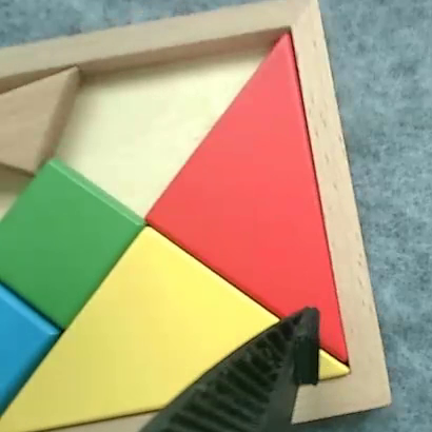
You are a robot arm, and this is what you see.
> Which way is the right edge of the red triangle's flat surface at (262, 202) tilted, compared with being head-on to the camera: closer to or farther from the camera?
Closer.
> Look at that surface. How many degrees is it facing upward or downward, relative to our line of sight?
Up by 13 degrees.
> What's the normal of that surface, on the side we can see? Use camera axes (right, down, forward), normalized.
(-0.26, -0.19, -0.95)
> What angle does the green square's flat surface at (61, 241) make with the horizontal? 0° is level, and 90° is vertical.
1 degree.
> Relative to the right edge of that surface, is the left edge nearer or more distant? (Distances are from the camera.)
More distant.
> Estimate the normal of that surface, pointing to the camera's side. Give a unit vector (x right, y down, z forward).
(-0.28, -0.19, -0.94)
